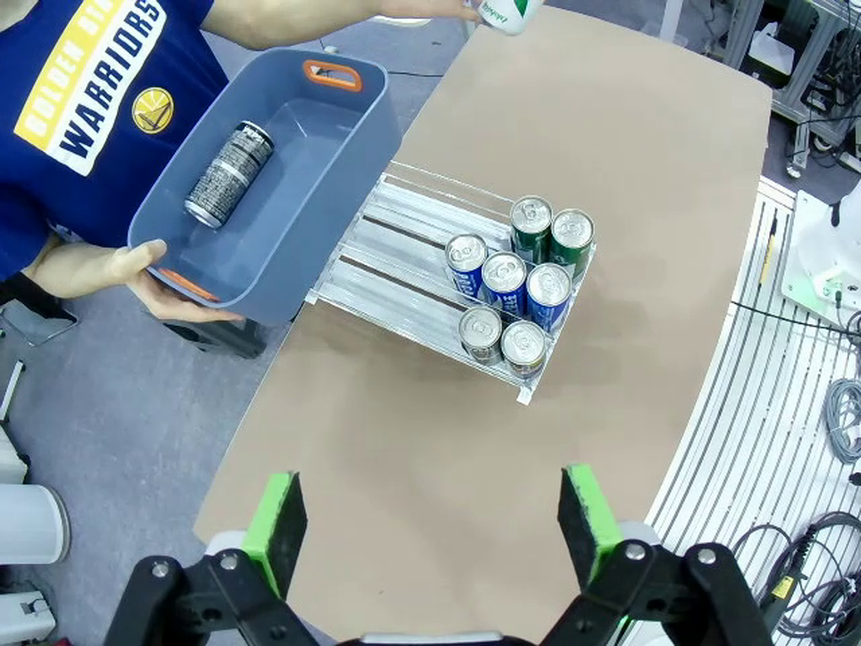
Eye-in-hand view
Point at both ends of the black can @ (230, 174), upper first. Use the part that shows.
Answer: (262, 129) and (200, 220)
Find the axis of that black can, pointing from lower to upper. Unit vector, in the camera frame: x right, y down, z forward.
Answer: [0.50, -0.86, 0.13]
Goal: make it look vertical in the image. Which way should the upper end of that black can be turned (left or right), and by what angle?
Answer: Turn it 35° left
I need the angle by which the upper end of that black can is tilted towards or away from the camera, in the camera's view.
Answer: 10° away
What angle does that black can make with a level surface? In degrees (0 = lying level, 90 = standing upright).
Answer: 0°
